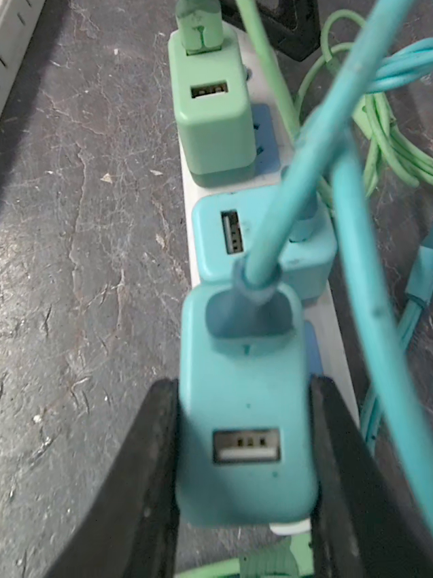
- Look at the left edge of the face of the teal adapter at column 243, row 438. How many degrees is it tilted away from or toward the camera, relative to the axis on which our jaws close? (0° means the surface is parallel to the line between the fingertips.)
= 1 degree away from the camera
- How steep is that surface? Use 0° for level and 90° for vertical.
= 10 degrees
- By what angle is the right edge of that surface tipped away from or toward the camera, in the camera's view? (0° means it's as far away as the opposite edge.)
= 1 degree toward the camera
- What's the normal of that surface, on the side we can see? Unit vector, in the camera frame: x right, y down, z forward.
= x=-0.07, y=-0.08, z=-0.99
